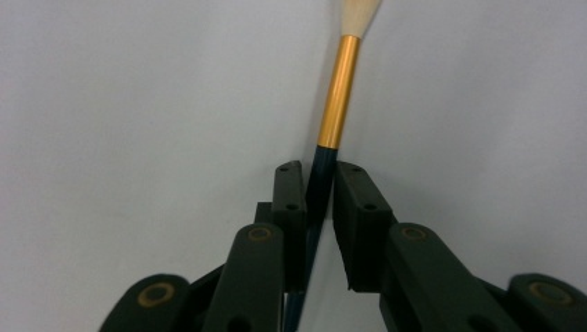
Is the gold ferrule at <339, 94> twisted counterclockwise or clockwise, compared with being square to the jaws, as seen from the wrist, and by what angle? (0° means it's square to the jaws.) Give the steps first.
Ends: upper <351, 36>; lower <327, 147>
Axis, lower to upper (right, down, forward): [0.18, -0.96, -0.20]
Fingers: [0.00, -0.30, 0.95]
Result: 11° clockwise.
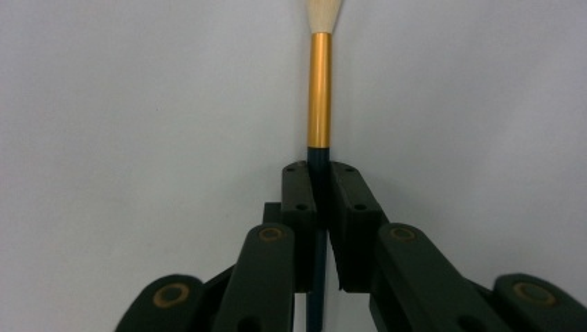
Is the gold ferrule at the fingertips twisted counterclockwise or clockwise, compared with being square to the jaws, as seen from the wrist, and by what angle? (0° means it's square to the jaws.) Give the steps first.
Ends: upper <321, 32>; lower <318, 147>
Axis, lower to upper (right, down, forward): [0.01, -0.97, -0.23]
Fingers: [0.00, -0.30, 0.95]
Result: 0°.
